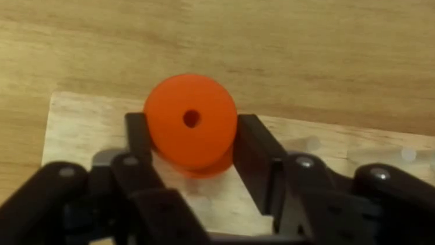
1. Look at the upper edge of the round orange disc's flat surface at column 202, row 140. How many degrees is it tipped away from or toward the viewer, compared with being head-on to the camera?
Away from the viewer by 3 degrees
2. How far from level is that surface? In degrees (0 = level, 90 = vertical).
8 degrees
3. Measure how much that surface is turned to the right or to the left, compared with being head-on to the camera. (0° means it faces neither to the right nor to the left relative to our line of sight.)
To the right by 8 degrees
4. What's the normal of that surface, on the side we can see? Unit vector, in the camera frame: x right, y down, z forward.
x=0.18, y=-0.10, z=-0.98
